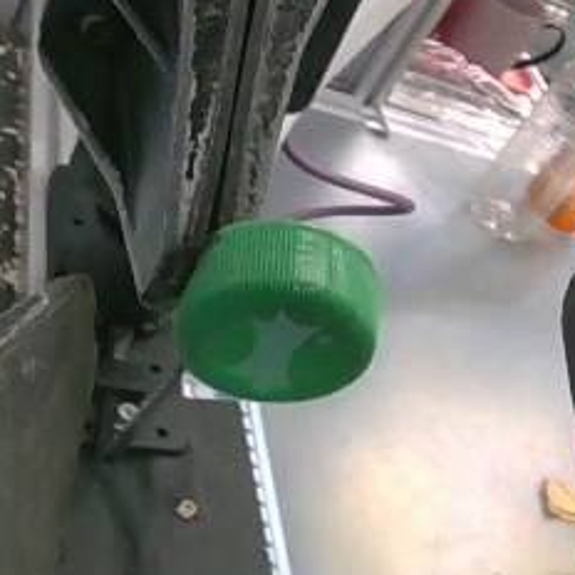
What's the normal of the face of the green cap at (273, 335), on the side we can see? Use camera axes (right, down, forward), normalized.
[-0.01, 0.64, -0.76]
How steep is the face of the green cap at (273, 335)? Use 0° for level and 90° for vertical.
87 degrees
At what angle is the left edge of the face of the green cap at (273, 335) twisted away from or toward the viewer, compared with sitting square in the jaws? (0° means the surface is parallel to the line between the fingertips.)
toward by 2 degrees
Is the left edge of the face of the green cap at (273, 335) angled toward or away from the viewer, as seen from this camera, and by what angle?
away by 1 degree
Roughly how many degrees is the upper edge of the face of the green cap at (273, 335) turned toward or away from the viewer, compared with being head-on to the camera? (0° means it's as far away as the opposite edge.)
toward by 43 degrees
